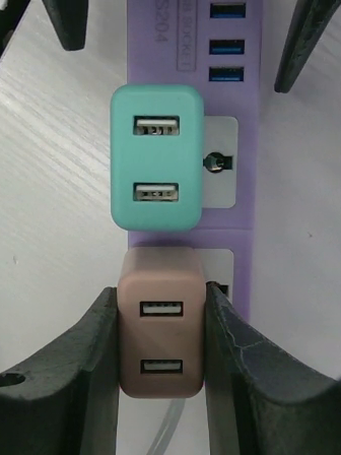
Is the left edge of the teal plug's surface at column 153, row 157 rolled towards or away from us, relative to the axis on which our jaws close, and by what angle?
1° away
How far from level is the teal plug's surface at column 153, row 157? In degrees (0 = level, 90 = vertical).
8°
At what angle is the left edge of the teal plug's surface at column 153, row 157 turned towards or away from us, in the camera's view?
3° away
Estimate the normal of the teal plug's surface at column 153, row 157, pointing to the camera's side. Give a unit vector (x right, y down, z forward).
(-0.01, 0.07, -1.00)
